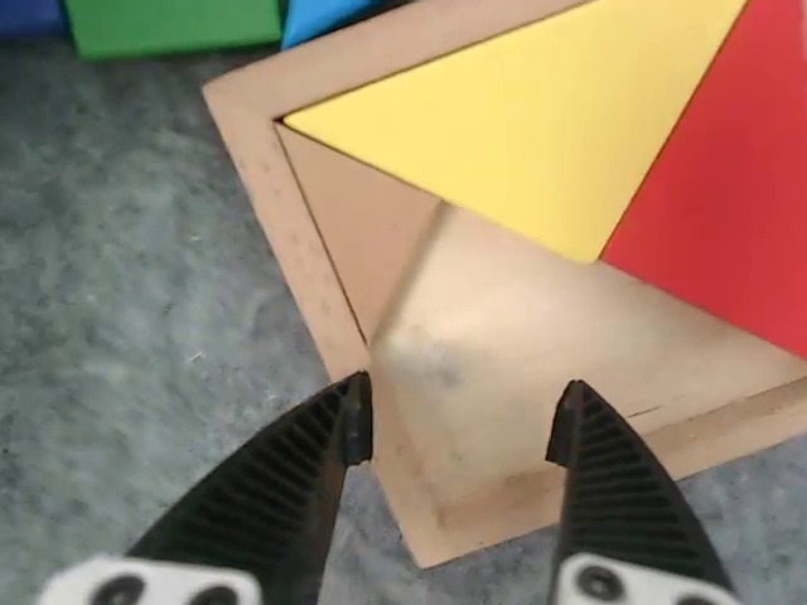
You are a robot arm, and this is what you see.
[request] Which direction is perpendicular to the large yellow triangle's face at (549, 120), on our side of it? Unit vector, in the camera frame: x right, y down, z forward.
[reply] [0.05, 0.28, -0.96]
